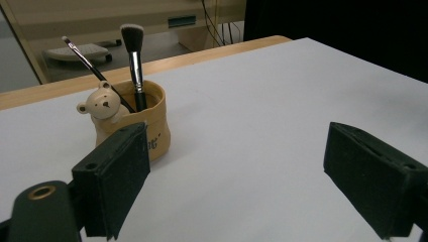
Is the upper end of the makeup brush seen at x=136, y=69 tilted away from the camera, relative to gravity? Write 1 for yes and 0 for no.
1
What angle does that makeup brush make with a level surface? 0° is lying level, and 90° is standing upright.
58°
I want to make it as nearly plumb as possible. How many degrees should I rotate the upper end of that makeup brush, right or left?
Turn it 3° left
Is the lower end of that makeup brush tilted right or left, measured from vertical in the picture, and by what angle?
7° right
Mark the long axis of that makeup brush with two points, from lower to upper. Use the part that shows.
x=141, y=110 and x=130, y=24
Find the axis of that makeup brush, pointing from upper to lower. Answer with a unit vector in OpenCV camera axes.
x=0.08, y=0.99, z=0.15
